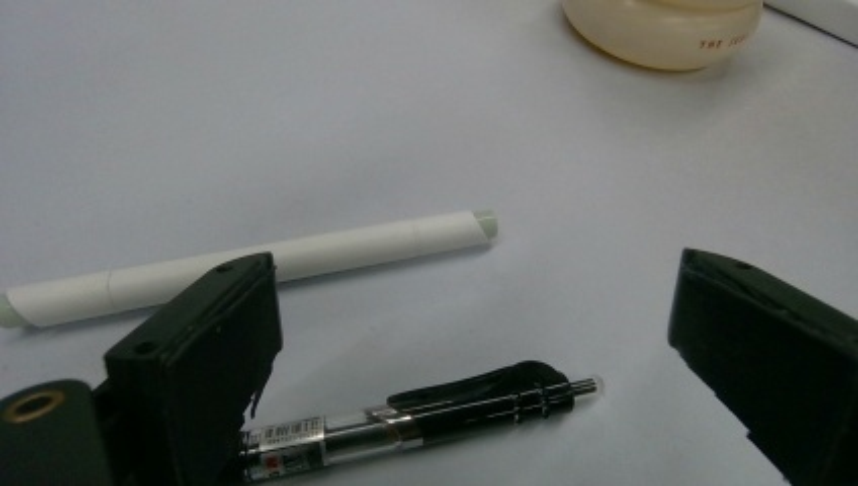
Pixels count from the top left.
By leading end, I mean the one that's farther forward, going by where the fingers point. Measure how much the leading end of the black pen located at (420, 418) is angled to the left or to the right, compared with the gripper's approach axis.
75 deg right
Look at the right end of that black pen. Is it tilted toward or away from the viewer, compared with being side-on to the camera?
Away
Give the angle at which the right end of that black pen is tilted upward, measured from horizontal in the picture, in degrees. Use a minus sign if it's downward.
14
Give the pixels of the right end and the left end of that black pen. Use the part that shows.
(599, 375) and (227, 464)
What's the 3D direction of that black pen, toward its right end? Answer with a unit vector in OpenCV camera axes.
x=0.96, y=-0.14, z=0.23
